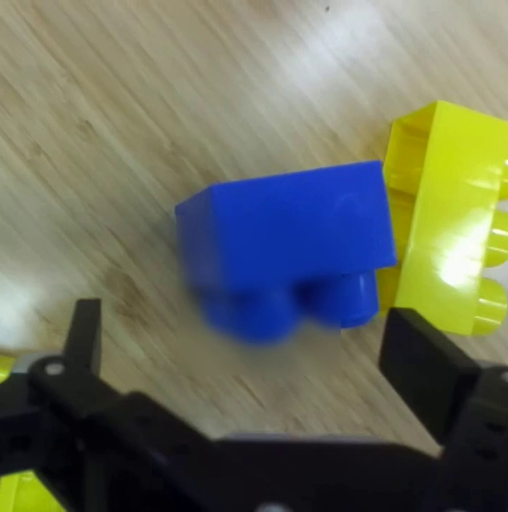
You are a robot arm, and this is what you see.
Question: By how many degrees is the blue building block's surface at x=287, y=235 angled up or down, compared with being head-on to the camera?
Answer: 4° up

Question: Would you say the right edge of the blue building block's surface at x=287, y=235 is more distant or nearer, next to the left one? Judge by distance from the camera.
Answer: More distant

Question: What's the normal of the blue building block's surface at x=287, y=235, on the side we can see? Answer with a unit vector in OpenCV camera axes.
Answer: x=0.31, y=-0.03, z=-0.95

